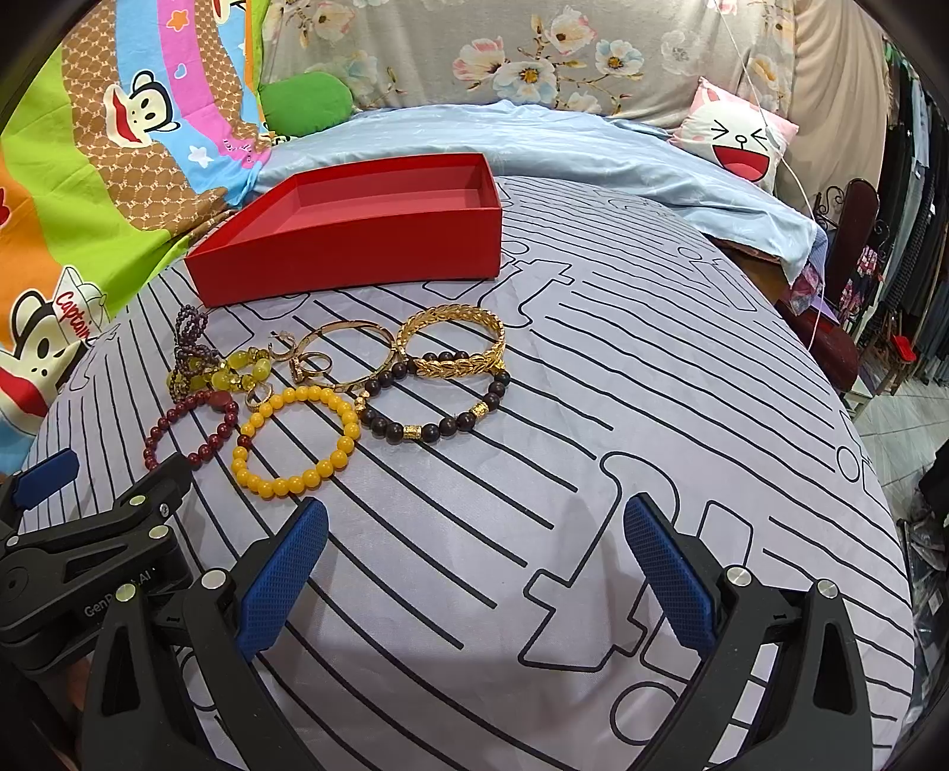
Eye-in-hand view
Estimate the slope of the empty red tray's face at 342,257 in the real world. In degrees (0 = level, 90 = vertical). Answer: 89 deg.
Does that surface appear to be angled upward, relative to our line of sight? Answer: No.
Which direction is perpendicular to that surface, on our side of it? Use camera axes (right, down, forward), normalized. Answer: [0.06, 0.73, -0.68]
